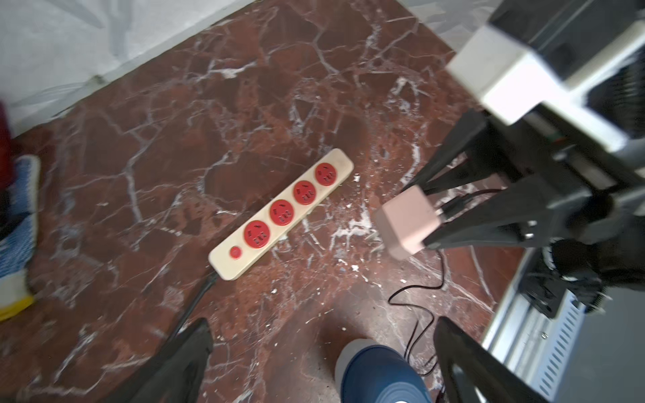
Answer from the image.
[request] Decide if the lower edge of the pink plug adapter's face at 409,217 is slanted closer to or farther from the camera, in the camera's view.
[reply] Closer to the camera.
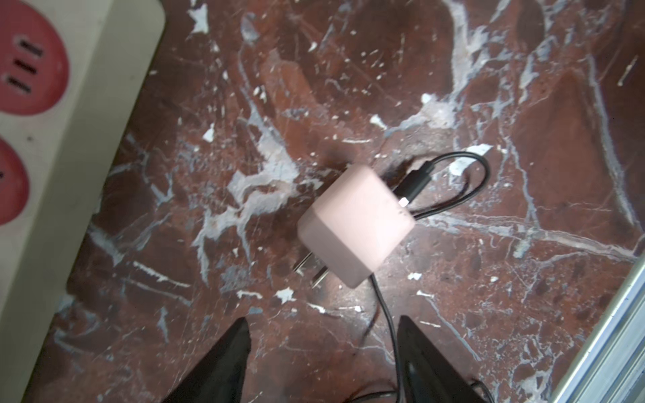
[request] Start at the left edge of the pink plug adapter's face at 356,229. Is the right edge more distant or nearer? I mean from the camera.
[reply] More distant.
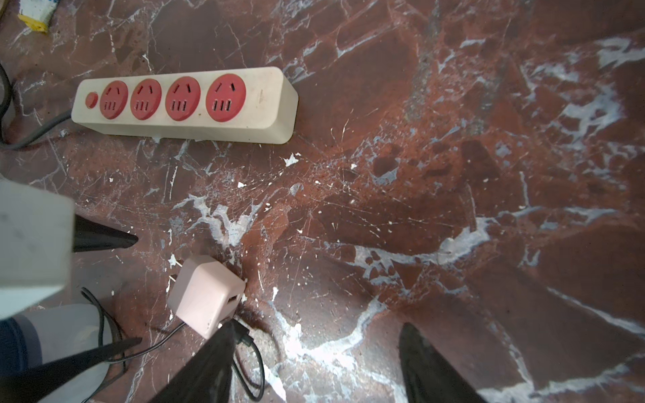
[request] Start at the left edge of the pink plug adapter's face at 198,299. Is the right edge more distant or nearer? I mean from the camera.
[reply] Nearer.
